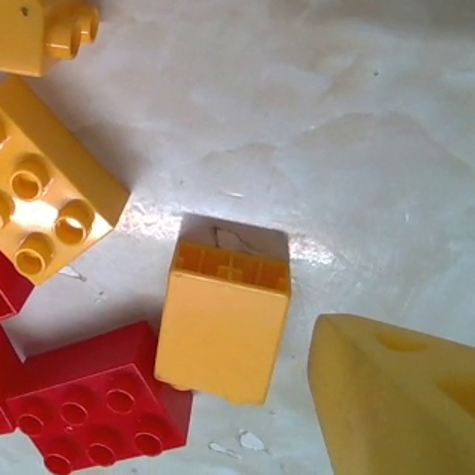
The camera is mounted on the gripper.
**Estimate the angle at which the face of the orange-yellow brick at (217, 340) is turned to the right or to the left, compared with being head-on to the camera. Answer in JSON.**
{"direction": "left", "degrees": 7}

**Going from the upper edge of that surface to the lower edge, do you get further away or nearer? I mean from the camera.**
Further away.

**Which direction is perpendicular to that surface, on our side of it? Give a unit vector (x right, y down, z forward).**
(-0.06, 0.50, -0.86)

